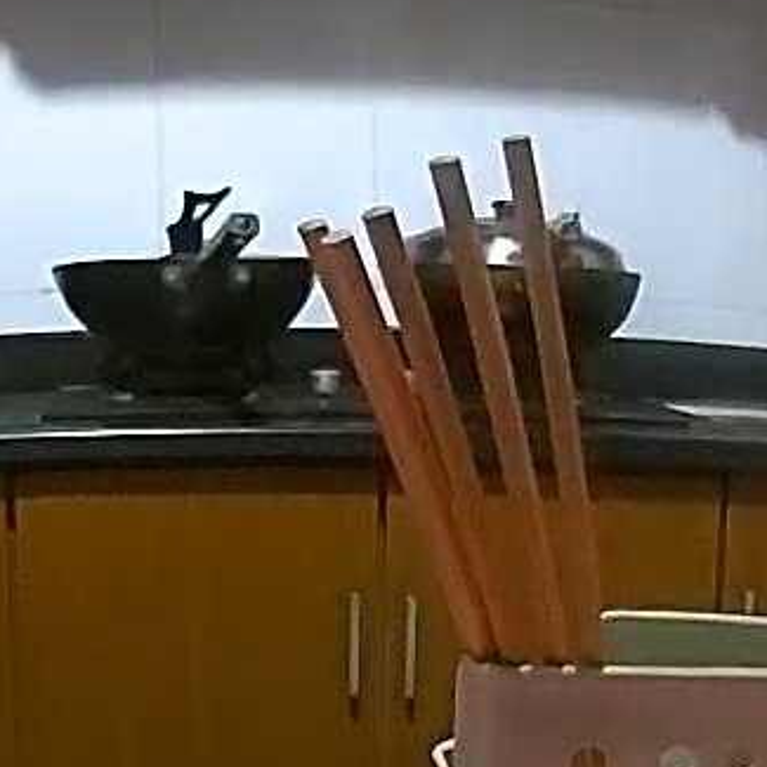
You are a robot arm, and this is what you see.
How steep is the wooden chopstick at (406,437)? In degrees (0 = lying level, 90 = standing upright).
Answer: 61 deg
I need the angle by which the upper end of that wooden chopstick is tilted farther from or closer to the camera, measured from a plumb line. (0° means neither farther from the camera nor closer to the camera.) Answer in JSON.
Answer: {"direction": "closer", "degrees": 21}
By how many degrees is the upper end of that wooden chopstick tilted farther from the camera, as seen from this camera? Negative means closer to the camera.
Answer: -23
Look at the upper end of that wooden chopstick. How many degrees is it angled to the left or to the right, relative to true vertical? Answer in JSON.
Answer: {"direction": "left", "degrees": 22}
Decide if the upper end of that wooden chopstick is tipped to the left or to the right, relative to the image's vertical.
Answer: left
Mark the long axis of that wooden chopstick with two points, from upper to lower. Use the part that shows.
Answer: (320,221) and (487,657)
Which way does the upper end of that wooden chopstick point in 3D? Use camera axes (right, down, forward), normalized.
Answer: [-0.33, -0.88, -0.35]
